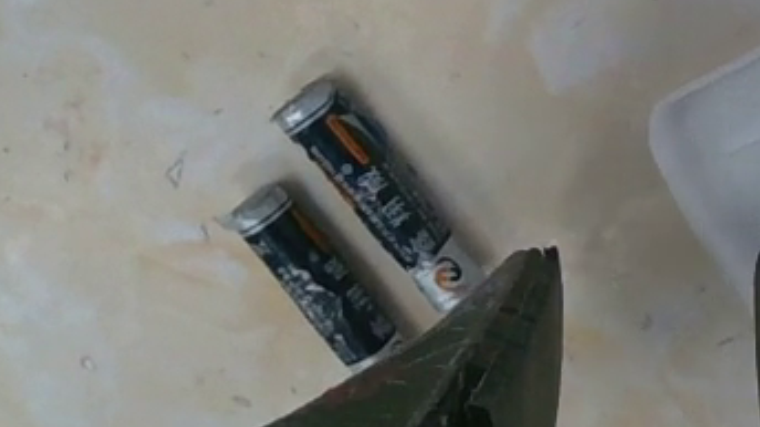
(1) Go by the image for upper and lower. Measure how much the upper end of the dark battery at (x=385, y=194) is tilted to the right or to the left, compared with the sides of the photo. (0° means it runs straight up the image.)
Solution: 37° to the left.
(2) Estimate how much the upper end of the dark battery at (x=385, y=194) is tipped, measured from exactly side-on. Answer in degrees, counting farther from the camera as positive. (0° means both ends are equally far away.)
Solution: -10
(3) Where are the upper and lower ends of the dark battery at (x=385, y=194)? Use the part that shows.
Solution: (x=305, y=86) and (x=463, y=297)
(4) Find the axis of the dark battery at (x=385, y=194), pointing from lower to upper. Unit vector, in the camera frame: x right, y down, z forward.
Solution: [-0.58, -0.79, -0.19]
